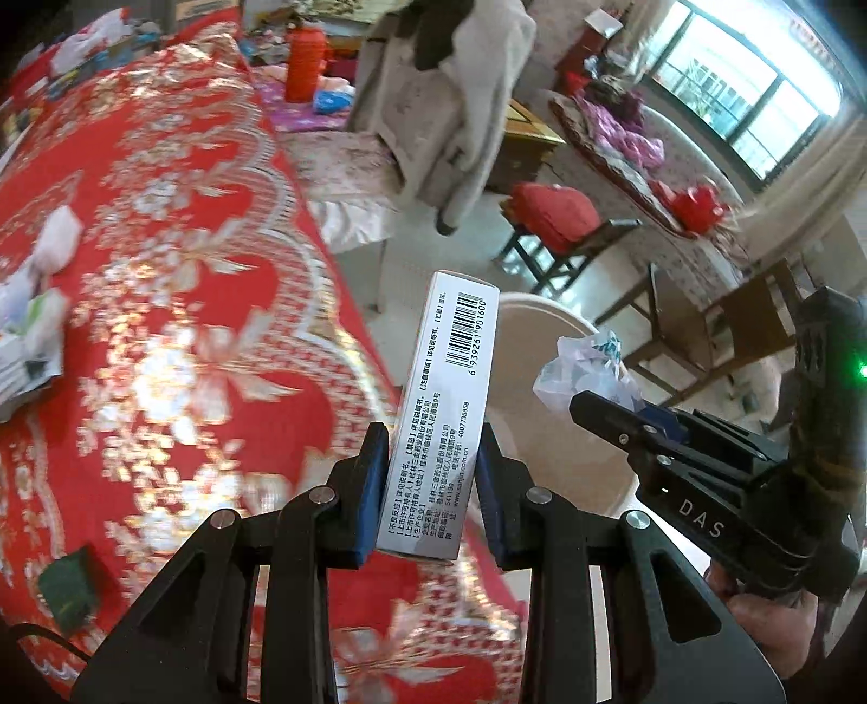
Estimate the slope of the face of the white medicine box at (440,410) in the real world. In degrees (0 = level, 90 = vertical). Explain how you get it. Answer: Normal (right, down, forward): [0.16, -0.35, -0.92]
Up: [0.30, -0.44, -0.85]
Result: 10°
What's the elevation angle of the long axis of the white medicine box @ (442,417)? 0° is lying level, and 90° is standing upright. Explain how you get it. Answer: Ends: lower (414,558); upper (466,274)
Axis, upper to lower (right, down, forward): [-0.18, 0.91, -0.38]
Up: [0.30, -0.44, -0.85]
Result: 7°
